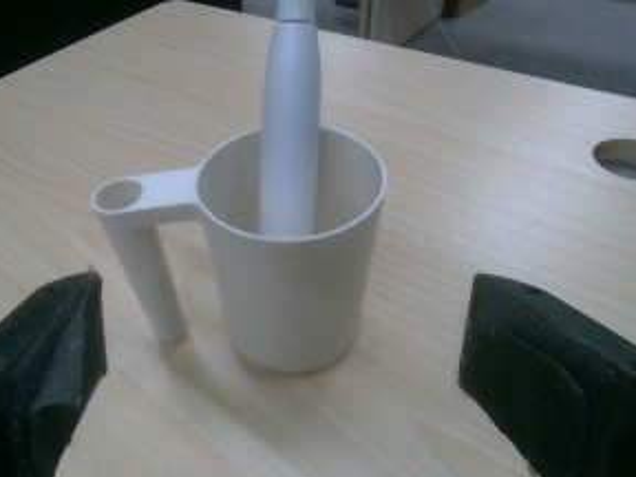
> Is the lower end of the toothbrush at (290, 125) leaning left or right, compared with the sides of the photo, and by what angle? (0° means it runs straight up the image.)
left by 3°
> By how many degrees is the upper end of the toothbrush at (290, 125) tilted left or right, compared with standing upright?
right by 5°
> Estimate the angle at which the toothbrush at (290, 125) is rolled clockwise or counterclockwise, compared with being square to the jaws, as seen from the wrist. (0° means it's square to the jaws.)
clockwise by 1°
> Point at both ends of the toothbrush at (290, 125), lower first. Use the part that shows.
(285, 236) and (296, 0)
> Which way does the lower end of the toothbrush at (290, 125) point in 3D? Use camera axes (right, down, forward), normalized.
[-0.07, 0.96, 0.27]
